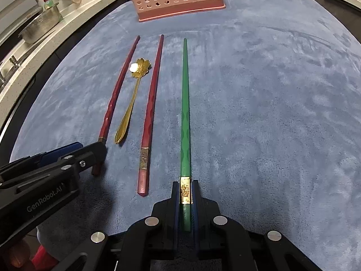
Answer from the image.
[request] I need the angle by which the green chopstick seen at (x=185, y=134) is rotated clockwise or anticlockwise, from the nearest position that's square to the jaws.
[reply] 0 degrees
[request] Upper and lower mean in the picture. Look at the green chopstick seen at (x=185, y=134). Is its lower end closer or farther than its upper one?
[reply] closer
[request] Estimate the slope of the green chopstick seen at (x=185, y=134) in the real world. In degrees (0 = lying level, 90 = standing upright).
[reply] 2 degrees
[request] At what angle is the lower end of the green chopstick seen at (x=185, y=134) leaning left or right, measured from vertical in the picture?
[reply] 0 degrees
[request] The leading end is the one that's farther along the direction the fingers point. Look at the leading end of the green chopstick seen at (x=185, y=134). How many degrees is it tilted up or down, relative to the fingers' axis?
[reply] 46 degrees up
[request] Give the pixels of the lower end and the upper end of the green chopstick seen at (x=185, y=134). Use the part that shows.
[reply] (x=185, y=231) and (x=185, y=38)
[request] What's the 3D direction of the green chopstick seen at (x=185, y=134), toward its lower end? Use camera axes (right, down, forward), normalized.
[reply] [-0.01, 0.85, -0.53]
